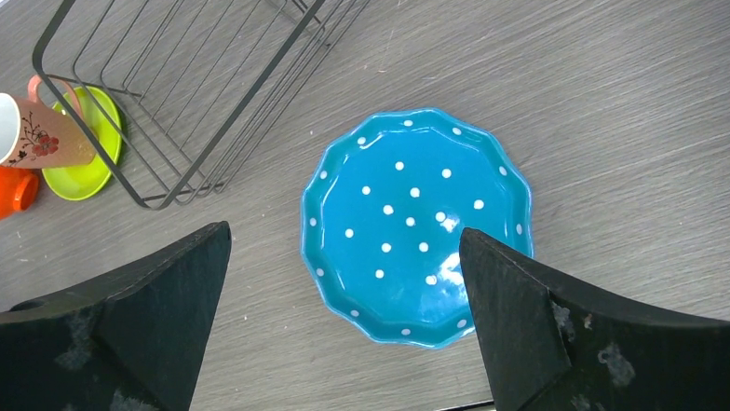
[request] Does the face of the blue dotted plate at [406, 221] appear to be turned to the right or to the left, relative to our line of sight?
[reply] to the left
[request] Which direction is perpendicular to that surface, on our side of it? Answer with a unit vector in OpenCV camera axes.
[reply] x=-0.31, y=-0.02, z=-0.95
